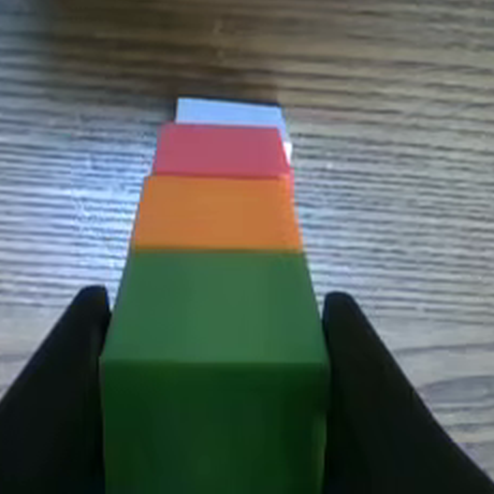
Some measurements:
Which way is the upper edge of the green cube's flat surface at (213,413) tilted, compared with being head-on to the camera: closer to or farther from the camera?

Closer.

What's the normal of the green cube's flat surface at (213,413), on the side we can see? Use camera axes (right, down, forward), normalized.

x=0.03, y=0.35, z=-0.94

